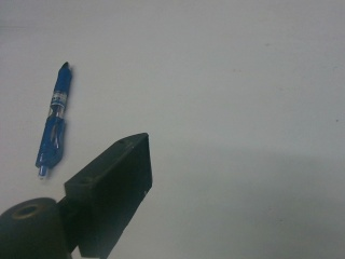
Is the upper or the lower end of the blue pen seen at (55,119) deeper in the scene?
Upper.

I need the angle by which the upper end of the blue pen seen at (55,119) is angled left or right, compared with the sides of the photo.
Right by 10 degrees.

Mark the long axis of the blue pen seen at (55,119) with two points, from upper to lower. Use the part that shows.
(66,62) and (45,178)

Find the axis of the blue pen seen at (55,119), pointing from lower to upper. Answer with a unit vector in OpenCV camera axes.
(-0.16, -0.76, 0.63)

